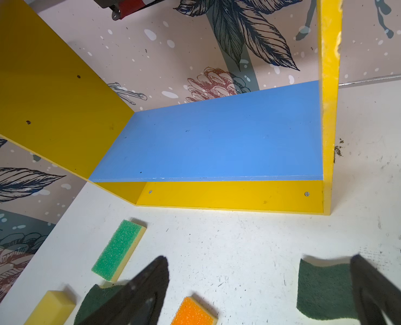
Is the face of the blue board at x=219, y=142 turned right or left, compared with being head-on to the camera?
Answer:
left
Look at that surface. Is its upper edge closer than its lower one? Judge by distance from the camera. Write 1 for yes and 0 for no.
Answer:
0
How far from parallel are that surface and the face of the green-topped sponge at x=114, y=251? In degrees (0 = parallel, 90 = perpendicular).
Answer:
2 degrees
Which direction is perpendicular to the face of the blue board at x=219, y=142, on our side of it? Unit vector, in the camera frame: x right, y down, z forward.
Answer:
x=-0.51, y=-0.55, z=-0.66
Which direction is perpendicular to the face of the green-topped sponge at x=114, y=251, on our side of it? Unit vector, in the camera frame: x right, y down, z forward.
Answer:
x=-0.49, y=-0.54, z=-0.68
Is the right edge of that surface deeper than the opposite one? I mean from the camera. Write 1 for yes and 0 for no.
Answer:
0
